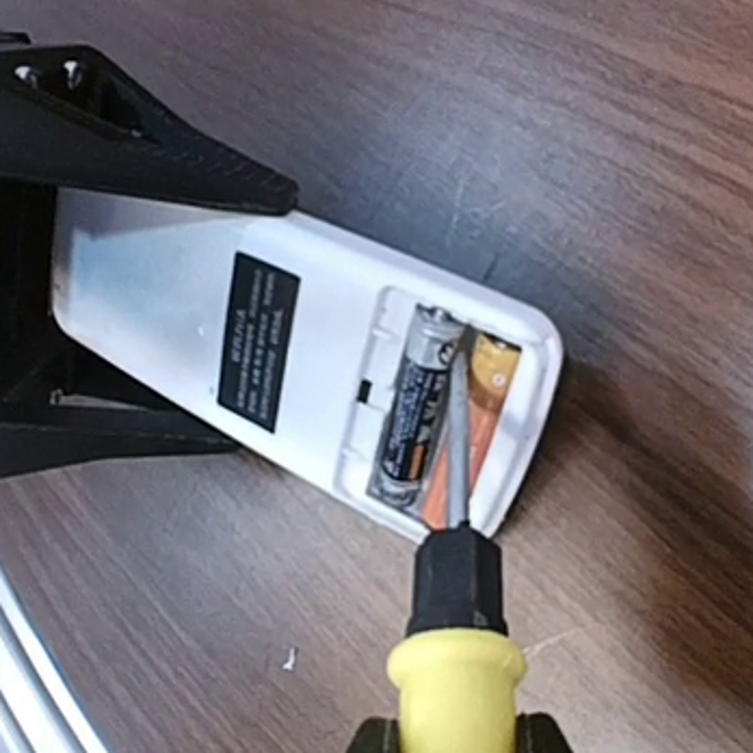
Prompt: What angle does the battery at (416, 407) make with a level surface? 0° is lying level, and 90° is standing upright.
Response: 22°

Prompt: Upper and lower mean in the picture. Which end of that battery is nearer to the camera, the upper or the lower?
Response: the upper end

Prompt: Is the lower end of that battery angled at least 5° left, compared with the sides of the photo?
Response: yes

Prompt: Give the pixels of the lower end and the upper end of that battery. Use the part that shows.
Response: (391, 504) and (441, 309)

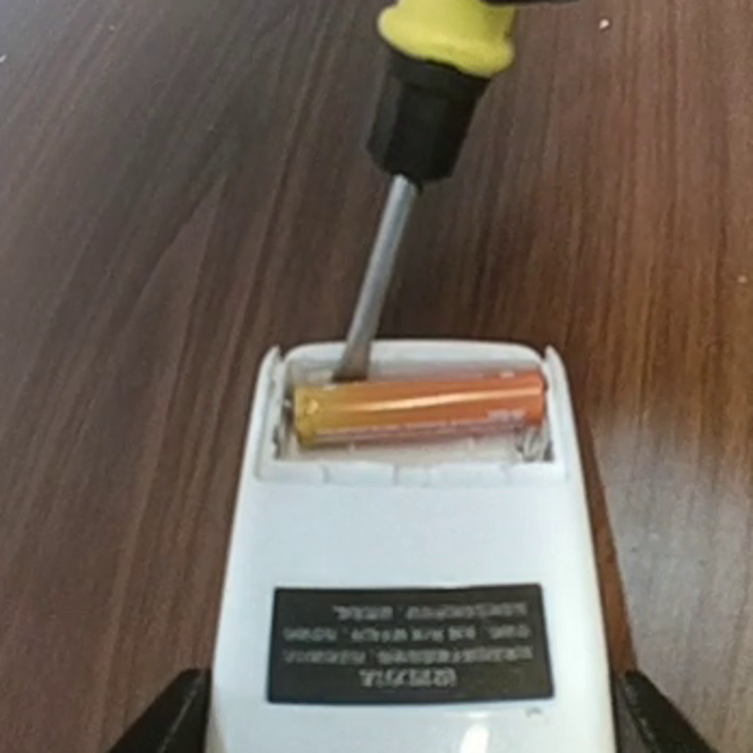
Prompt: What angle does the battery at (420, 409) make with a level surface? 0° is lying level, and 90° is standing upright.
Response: 23°

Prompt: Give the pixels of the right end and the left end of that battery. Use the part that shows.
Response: (546, 398) and (293, 418)

